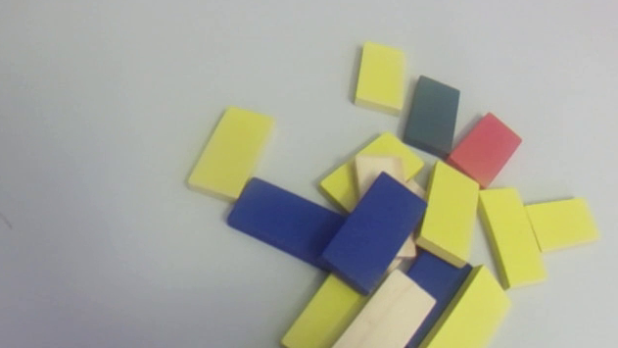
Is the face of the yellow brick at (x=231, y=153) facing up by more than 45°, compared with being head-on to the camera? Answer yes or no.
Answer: no
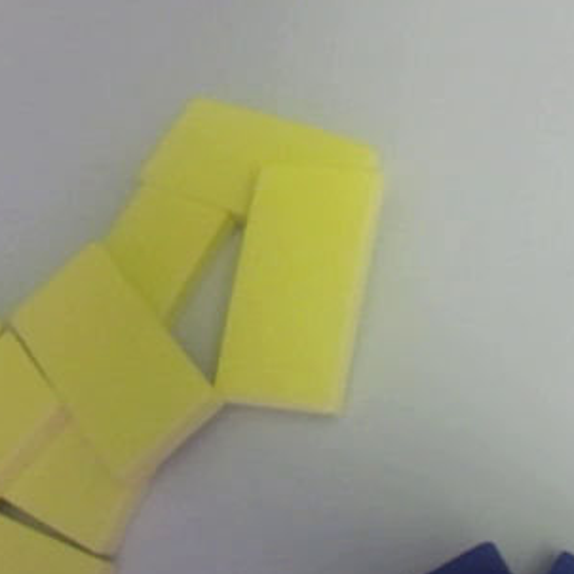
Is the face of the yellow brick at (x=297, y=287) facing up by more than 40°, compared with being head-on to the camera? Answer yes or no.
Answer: no
